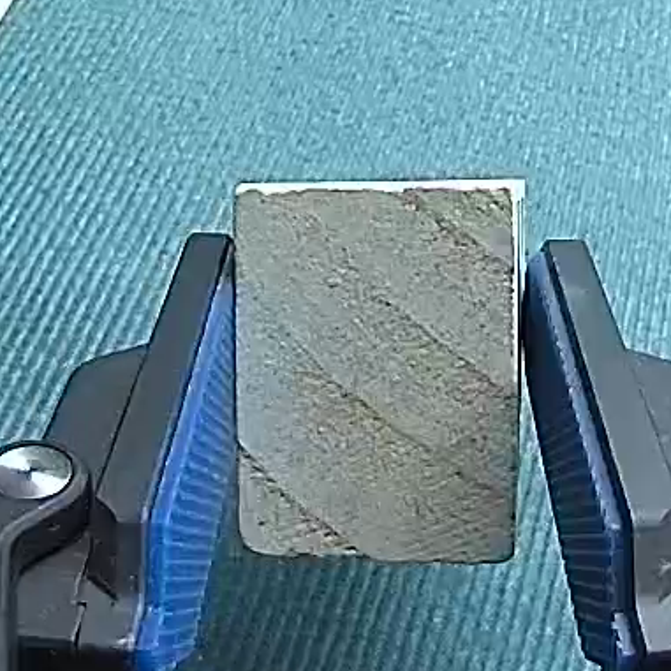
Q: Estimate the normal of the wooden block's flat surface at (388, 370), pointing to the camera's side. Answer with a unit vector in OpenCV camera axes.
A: (-0.18, 0.04, -0.98)
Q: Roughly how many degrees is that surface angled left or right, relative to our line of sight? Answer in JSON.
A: {"direction": "left", "degrees": 8}
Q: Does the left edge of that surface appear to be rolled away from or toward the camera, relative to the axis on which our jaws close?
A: away
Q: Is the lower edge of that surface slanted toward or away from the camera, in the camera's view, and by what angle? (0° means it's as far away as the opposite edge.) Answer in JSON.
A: {"direction": "away", "degrees": 4}
